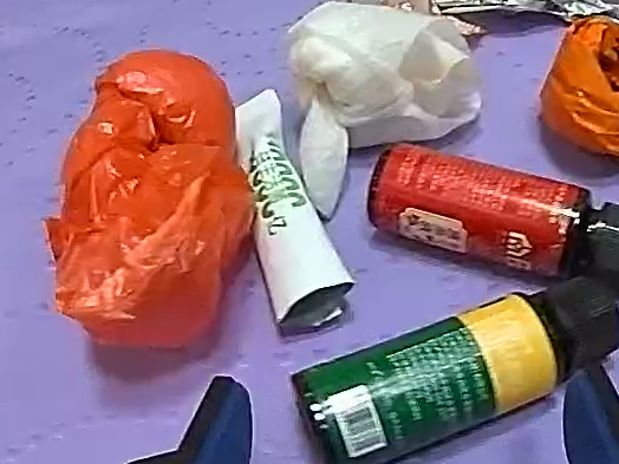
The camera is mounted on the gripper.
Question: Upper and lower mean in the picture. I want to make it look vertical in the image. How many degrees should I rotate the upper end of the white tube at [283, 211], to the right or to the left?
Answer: turn it 17 degrees right

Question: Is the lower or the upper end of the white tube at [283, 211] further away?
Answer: upper

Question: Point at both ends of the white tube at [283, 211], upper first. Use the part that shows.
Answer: [248, 95] and [319, 327]

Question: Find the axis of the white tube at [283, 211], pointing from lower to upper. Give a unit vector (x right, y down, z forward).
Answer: (-0.22, -0.65, 0.73)

